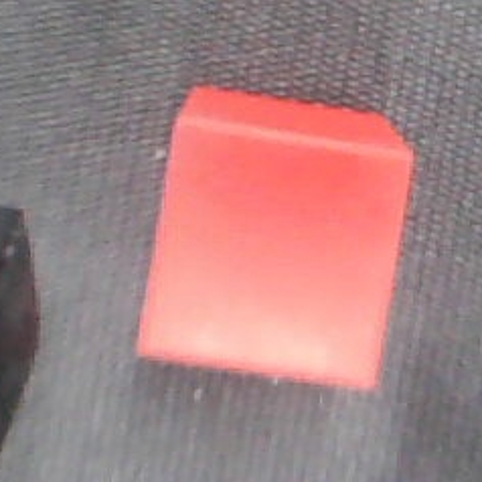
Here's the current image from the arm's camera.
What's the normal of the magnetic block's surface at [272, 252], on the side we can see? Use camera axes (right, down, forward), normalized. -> (-0.01, 0.25, -0.97)
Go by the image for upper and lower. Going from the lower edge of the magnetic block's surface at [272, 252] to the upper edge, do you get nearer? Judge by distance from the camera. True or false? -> true
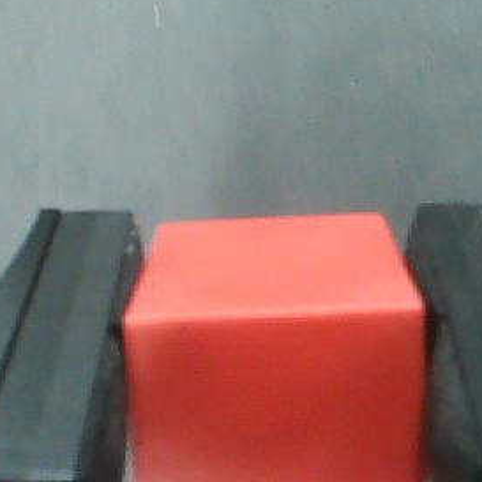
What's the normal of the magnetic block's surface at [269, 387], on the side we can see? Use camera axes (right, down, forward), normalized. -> (-0.01, 0.49, -0.87)
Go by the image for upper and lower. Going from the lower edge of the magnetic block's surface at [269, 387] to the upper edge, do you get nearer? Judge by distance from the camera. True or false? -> true
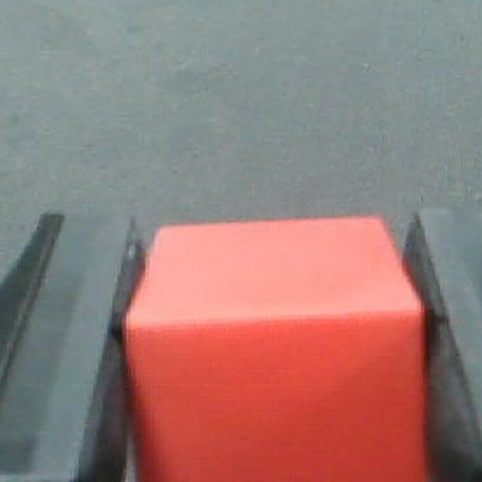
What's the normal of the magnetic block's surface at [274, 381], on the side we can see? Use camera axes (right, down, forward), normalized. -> (-0.03, 0.39, -0.92)
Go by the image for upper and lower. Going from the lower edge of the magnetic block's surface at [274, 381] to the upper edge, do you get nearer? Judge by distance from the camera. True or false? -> true
